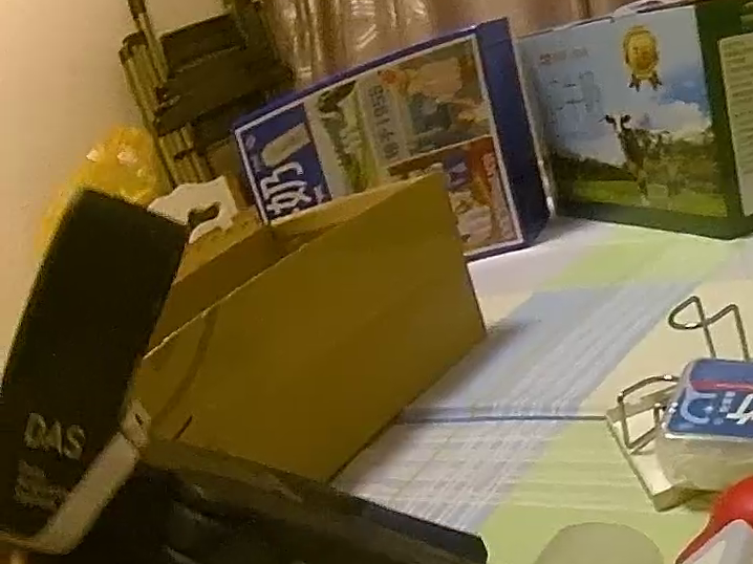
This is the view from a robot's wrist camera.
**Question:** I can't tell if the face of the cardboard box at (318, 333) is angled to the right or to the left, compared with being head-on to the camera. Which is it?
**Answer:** Right

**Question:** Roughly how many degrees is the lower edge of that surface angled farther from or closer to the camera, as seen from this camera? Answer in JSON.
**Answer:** {"direction": "closer", "degrees": 2}

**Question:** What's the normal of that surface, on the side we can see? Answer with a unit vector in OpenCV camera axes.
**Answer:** (0.66, -0.06, -0.75)

